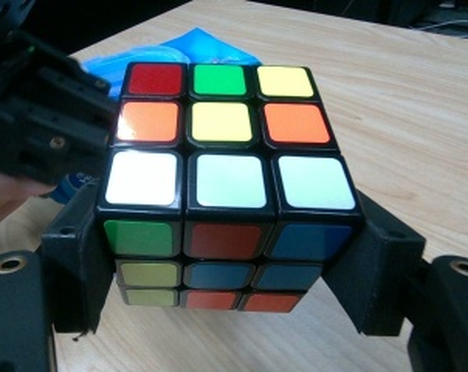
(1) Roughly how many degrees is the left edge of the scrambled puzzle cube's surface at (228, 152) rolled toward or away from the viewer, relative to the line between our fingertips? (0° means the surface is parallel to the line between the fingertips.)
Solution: toward by 1°
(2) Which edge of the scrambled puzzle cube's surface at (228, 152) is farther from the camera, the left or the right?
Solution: right
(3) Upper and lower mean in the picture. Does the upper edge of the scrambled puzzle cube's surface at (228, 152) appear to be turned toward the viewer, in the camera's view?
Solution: no
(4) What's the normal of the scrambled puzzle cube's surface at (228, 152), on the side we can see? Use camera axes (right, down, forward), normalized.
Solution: (0.16, -0.52, -0.84)
